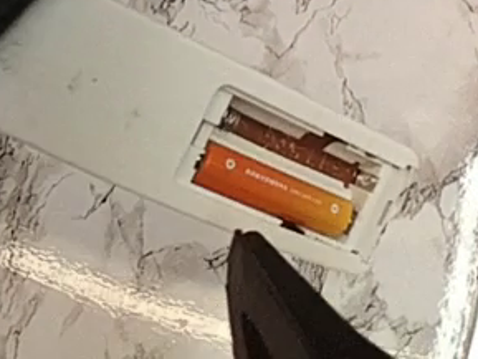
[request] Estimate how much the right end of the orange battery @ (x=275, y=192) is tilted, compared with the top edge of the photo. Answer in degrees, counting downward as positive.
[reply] 22
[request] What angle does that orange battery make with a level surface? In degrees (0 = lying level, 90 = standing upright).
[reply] 34°
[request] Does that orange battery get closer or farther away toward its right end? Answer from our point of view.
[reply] farther away
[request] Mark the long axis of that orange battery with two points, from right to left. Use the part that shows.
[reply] (x=351, y=221) and (x=199, y=161)
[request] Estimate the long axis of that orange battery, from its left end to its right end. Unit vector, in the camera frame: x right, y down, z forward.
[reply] [0.84, 0.36, 0.40]
